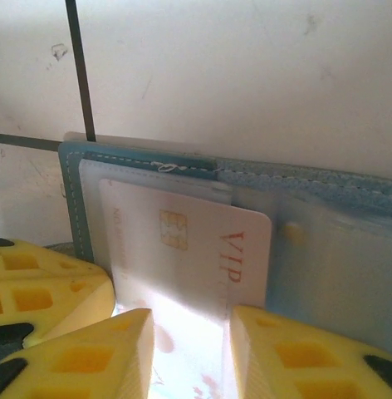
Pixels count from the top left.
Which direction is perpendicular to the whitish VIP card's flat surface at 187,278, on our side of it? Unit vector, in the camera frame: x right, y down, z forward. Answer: x=-0.48, y=0.34, z=-0.81
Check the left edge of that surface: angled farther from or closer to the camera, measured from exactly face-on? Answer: Farther from the camera.
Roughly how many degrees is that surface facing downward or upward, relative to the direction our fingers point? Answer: 3° upward.
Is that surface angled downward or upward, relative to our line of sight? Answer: Downward.
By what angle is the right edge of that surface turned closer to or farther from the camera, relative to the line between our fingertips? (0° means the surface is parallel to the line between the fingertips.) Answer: 30° closer to the camera.
